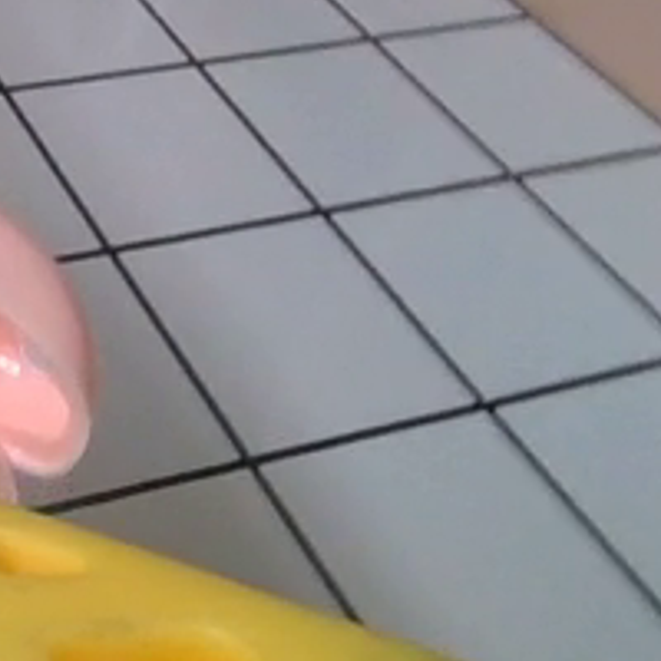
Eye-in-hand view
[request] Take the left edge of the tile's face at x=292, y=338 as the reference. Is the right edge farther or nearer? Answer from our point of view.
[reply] Farther
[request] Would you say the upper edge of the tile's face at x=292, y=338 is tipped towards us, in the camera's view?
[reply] No
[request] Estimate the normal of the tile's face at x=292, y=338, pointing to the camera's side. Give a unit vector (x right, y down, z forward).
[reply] [0.35, -0.65, -0.67]
